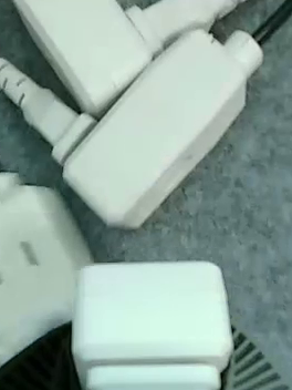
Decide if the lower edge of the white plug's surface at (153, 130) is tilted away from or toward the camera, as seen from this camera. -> Toward the camera.
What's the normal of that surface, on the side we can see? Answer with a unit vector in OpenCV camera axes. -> (-0.08, -0.13, -0.99)
